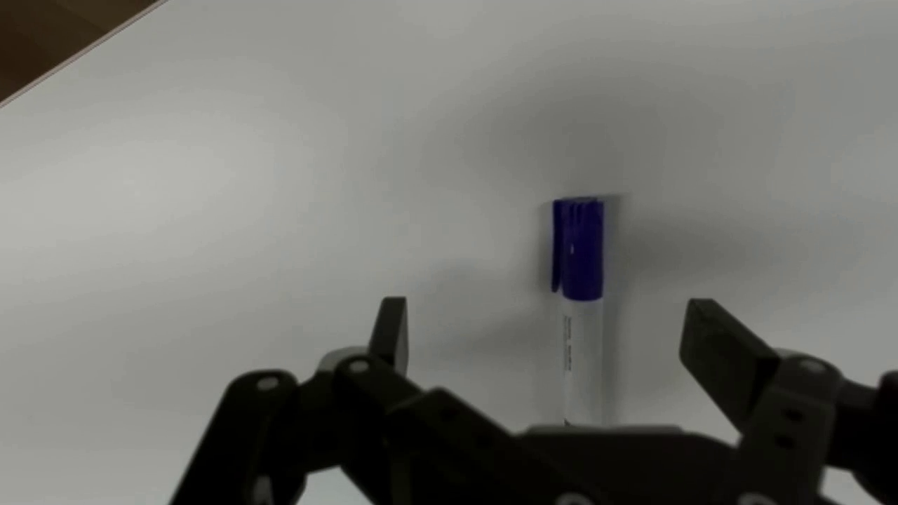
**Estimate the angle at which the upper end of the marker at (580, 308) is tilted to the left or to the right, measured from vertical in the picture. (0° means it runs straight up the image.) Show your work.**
Ends: upper (579, 197); lower (581, 424)
Result: Left by 1 degree.

